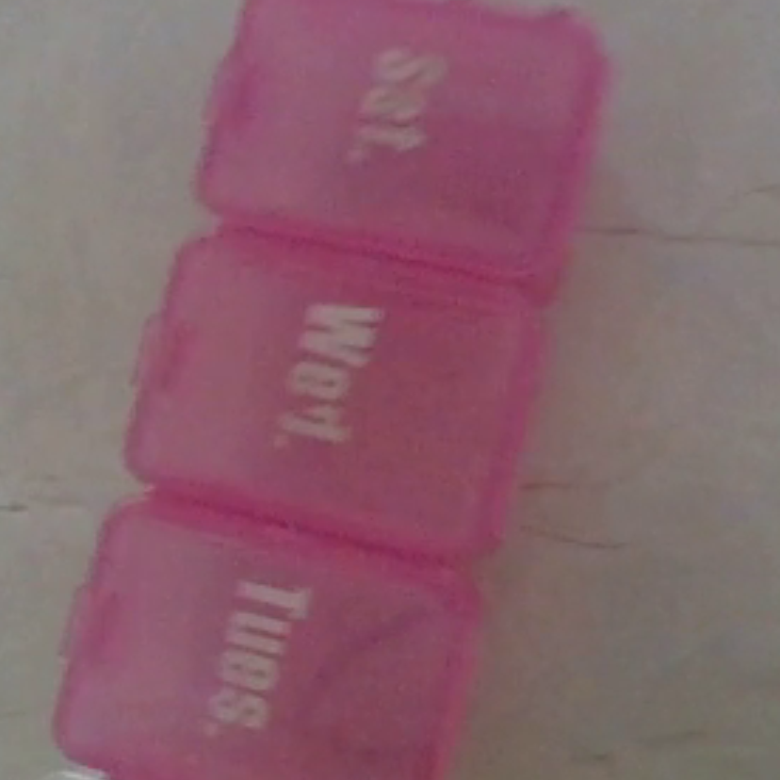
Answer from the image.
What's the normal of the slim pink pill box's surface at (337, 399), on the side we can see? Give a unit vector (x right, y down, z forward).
(-0.20, -0.15, -0.97)
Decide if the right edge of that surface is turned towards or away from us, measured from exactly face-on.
Towards us.
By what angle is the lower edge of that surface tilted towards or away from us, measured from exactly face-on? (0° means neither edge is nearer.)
8 degrees towards us.
